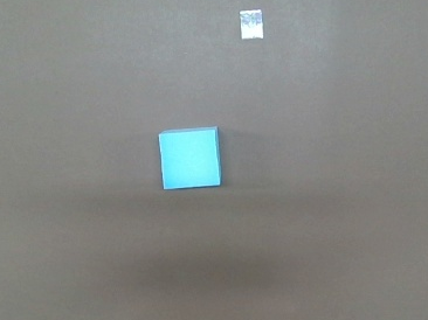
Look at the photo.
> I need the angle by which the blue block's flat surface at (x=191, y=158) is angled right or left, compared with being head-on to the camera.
left by 4 degrees
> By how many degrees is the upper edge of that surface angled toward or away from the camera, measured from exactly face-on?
toward by 8 degrees
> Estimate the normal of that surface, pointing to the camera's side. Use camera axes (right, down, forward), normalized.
[-0.02, 0.14, -0.99]
